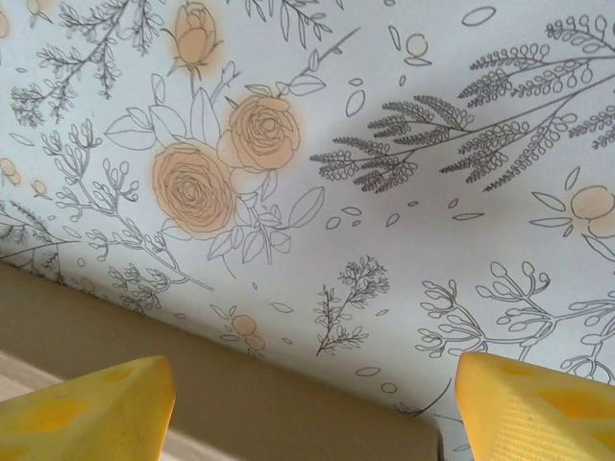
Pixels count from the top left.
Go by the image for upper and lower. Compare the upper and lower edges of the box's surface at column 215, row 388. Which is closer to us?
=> The lower edge
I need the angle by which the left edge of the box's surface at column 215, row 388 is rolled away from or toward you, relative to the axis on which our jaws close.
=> Toward me by 10°
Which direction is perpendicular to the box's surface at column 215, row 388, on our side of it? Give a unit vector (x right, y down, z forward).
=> x=0.16, y=-0.92, z=-0.34
